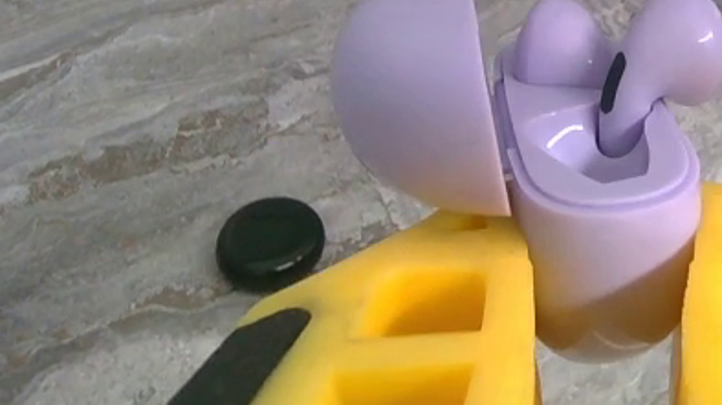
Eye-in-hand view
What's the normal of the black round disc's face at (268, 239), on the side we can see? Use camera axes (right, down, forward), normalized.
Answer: (0.05, -0.64, -0.77)
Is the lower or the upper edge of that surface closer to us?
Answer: the lower edge
